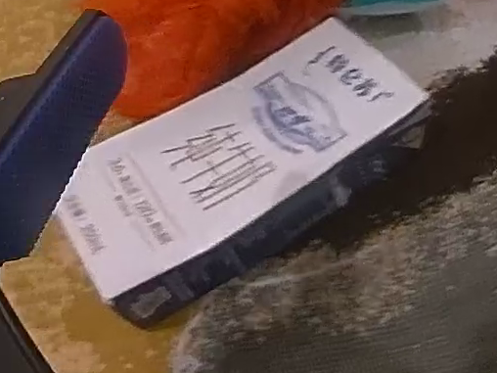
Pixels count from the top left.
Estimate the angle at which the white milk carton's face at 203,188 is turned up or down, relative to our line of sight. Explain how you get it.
Normal (right, down, forward): x=-0.07, y=-0.50, z=-0.86
Result: up by 30°
